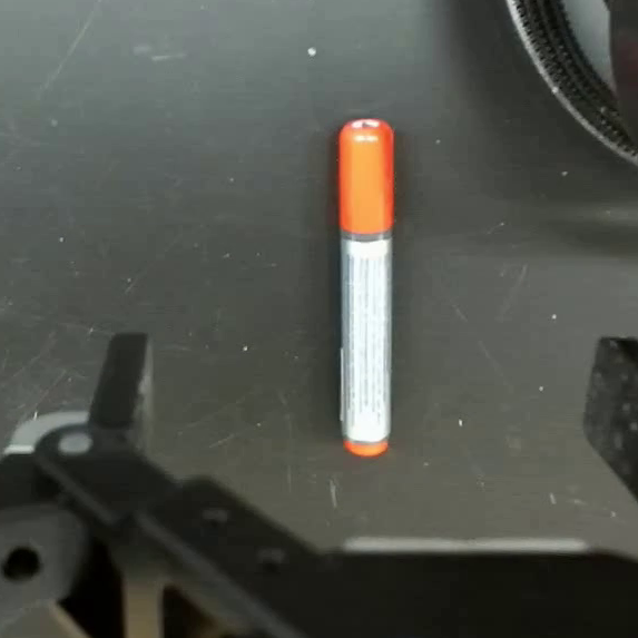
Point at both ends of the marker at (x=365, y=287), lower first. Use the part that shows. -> (x=366, y=456) and (x=364, y=119)
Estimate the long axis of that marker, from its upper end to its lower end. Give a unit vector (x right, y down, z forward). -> [0.03, 0.88, 0.48]
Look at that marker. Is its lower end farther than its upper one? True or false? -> true
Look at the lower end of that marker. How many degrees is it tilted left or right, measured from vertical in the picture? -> 0°
